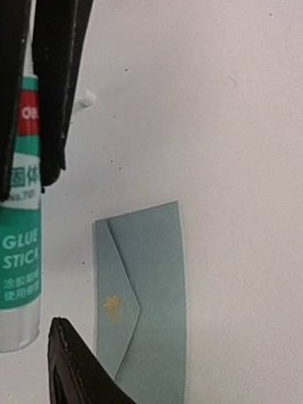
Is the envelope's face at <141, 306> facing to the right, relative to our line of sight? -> Nope
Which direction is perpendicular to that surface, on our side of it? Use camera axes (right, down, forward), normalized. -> (-0.45, -0.20, -0.87)
